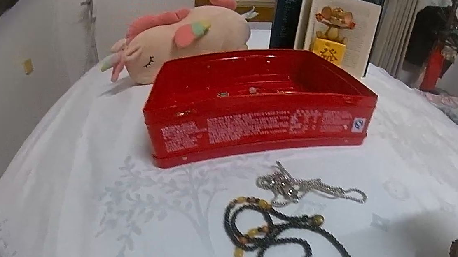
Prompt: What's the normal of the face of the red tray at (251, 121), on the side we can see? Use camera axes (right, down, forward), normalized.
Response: (0.14, 0.46, -0.88)

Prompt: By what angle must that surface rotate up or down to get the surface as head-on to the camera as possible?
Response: turn it up by 27°

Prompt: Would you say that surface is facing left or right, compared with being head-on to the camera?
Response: right

